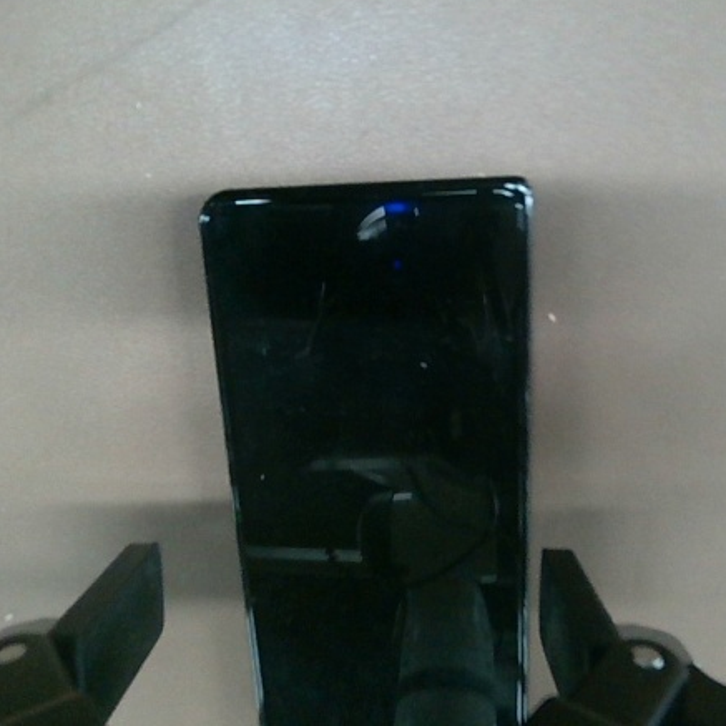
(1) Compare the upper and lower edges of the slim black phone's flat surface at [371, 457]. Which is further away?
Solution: lower
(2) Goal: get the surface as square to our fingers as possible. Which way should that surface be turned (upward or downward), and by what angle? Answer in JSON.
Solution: {"turn": "up", "degrees": 7}
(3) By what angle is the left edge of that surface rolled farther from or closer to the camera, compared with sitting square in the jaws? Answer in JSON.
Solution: {"direction": "farther", "degrees": 2}
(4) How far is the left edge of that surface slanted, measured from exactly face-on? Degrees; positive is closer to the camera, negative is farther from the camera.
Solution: -4
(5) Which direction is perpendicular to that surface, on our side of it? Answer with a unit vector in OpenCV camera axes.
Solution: [-0.08, 0.29, -0.96]
